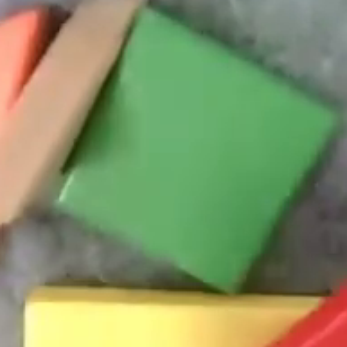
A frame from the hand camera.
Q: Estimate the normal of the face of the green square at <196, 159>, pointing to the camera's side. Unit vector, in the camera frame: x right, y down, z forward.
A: x=-0.05, y=0.17, z=-0.98
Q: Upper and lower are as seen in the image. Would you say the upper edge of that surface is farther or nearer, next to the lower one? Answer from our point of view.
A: Nearer
